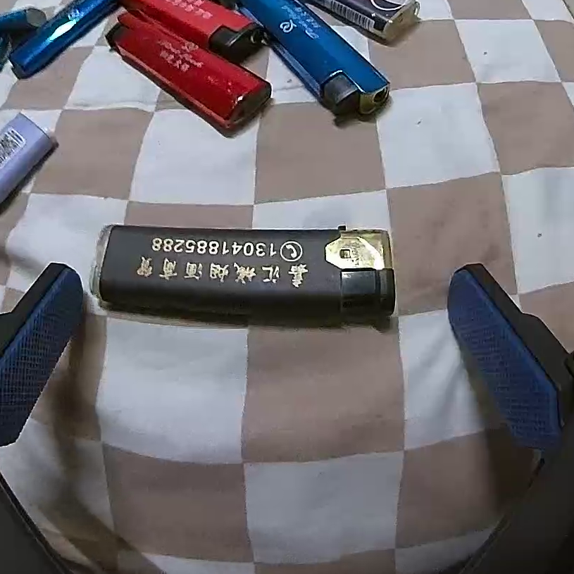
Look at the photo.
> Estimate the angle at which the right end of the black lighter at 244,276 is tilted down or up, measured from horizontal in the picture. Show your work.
Ends: right 396,272; left 92,269
Result: 1 degree down
